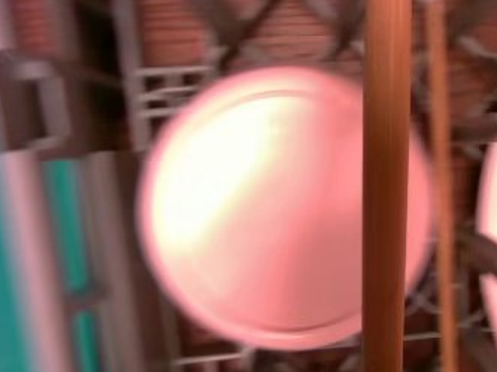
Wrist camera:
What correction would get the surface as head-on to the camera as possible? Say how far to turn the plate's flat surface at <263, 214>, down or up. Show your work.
Normal (right, down, forward): [-0.15, 0.08, -0.99]
Result: Turn it 8° up.
